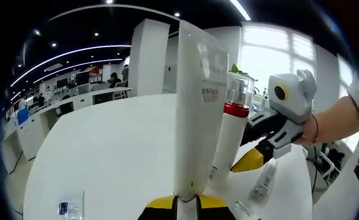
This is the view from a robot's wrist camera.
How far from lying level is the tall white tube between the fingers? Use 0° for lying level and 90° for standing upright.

87 deg

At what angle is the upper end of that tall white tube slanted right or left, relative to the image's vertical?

5 deg right

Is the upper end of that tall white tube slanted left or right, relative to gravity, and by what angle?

3 deg left

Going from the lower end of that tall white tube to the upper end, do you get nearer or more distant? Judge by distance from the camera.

nearer

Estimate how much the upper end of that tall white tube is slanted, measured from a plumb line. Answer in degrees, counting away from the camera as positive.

1

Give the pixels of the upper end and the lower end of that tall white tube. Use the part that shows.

(204, 20) and (190, 201)

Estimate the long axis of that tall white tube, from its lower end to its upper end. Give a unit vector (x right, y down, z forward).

(0.02, -0.97, -0.23)

